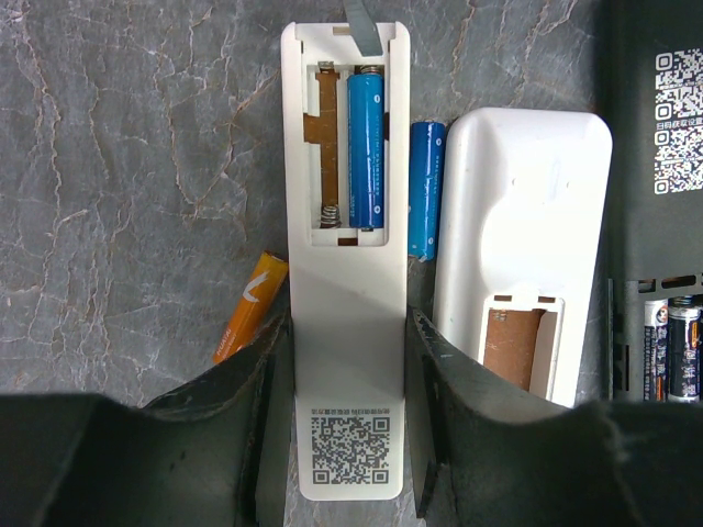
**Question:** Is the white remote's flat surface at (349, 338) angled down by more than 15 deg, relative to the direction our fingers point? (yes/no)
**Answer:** No

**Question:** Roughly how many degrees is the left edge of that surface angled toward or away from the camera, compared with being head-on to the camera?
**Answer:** 0 deg

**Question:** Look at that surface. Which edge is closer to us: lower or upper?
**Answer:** Upper

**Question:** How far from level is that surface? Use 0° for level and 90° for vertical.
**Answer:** 1 deg

